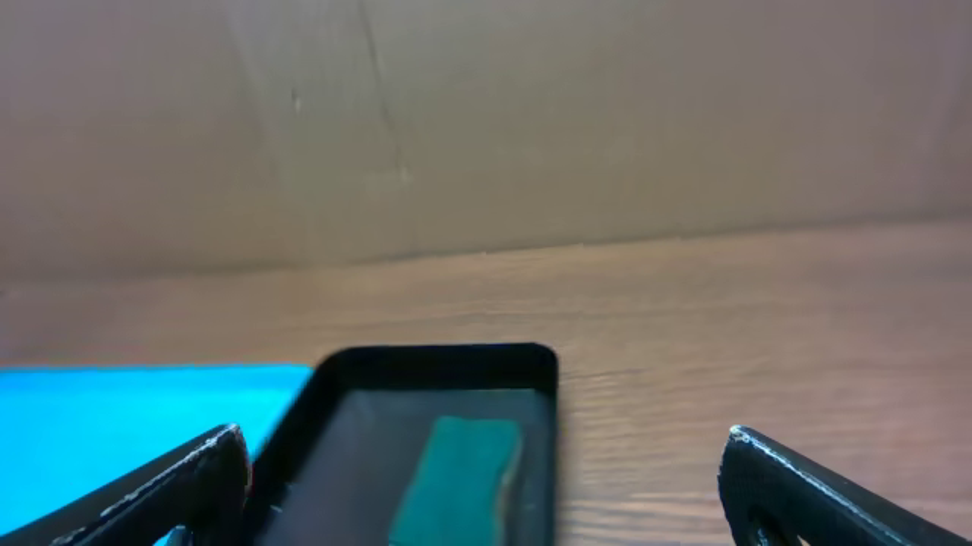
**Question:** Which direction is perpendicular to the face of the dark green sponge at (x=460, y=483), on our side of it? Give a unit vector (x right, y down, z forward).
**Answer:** x=-0.10, y=-0.89, z=-0.44

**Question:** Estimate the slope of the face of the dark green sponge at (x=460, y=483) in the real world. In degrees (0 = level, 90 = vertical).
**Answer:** 2°

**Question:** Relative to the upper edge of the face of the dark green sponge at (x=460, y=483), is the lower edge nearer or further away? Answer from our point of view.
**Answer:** nearer

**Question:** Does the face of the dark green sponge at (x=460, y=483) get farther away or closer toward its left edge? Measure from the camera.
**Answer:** farther away

